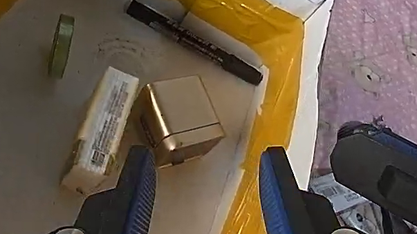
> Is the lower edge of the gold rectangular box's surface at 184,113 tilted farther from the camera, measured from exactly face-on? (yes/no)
no
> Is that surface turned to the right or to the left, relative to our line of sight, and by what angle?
23° to the right
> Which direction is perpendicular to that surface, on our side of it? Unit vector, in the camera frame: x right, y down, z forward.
(0.40, -0.40, -0.82)
